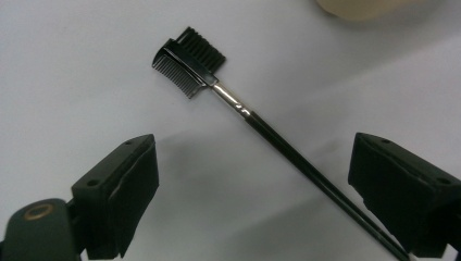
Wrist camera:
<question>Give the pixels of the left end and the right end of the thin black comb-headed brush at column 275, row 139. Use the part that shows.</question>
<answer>column 167, row 40 and column 406, row 260</answer>
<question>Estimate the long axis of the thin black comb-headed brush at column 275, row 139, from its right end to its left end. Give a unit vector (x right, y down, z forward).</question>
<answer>(-0.74, -0.67, -0.06)</answer>
